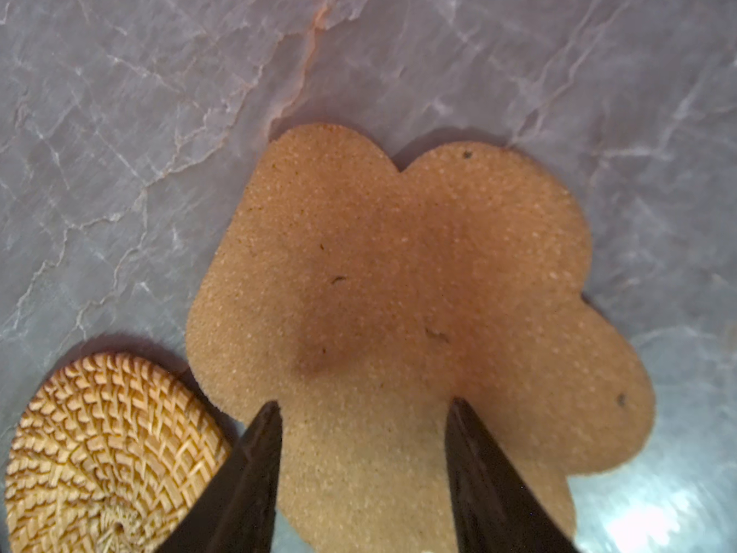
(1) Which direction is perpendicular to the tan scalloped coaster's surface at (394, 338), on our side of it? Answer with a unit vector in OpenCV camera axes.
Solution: (-0.22, 0.12, -0.97)
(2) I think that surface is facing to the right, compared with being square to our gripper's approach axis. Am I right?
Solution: no
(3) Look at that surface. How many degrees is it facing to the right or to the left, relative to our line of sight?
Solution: 9° to the left
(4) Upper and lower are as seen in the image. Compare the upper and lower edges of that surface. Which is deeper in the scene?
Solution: the lower edge
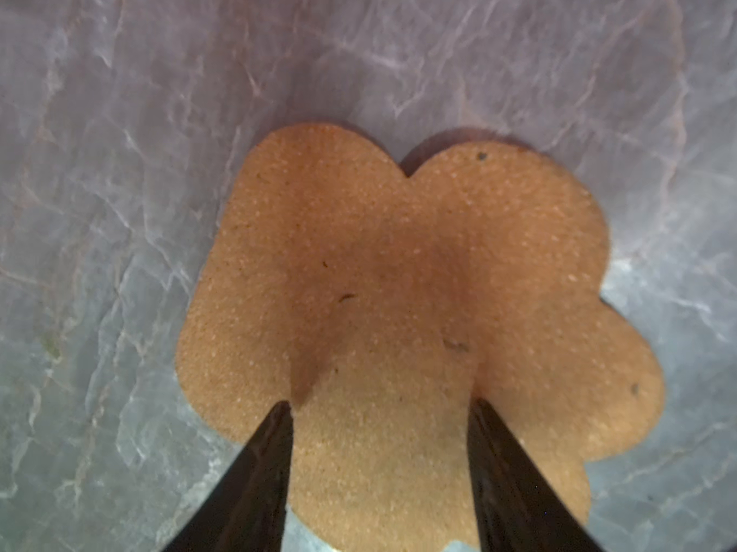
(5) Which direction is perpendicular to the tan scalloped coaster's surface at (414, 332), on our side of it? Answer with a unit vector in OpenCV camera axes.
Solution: (-0.13, 0.29, -0.95)
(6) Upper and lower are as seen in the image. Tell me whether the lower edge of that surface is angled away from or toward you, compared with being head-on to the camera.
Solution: away from me
